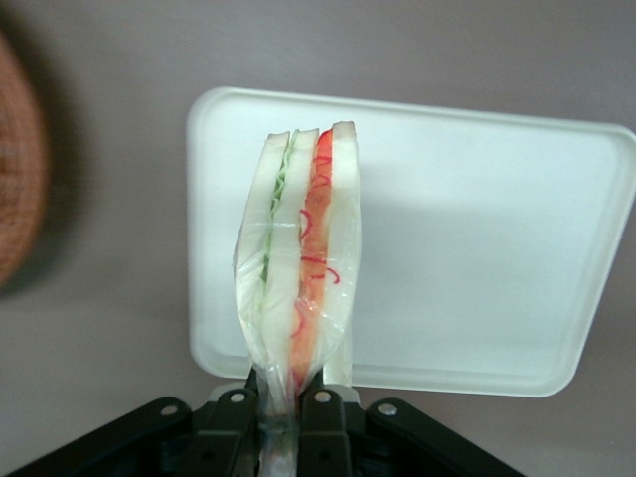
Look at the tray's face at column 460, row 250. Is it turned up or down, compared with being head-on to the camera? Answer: down
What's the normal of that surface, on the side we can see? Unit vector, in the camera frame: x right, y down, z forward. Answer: [0.00, 0.28, -0.96]
